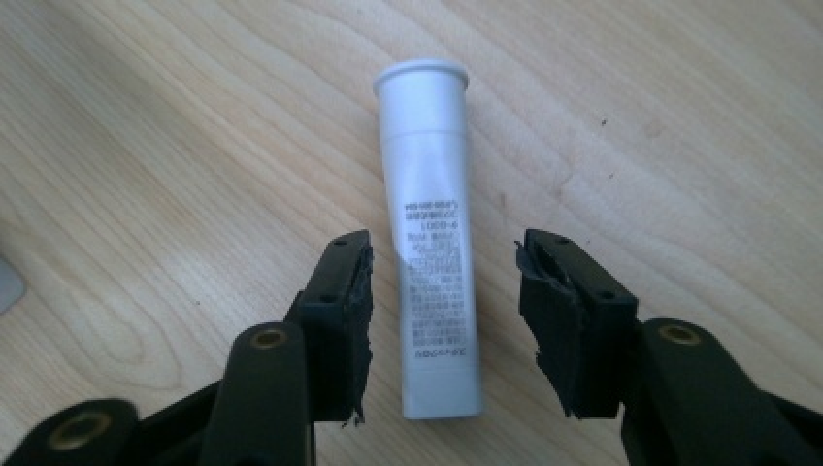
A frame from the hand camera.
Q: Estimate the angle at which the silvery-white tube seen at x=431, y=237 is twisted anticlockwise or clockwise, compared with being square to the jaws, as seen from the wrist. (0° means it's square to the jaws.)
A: anticlockwise by 5°
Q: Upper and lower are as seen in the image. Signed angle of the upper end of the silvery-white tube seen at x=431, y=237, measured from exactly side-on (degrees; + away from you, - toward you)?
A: 4
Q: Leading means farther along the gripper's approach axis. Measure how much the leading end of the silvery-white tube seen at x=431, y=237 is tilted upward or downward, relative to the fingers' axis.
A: up by 68°
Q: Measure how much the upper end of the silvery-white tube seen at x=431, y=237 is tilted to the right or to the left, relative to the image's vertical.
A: left by 4°
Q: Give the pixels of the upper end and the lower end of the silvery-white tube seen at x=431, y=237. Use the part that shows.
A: x=417, y=60 and x=444, y=416
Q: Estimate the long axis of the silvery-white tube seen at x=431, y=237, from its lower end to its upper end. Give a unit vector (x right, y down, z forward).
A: x=-0.07, y=-0.99, z=0.08
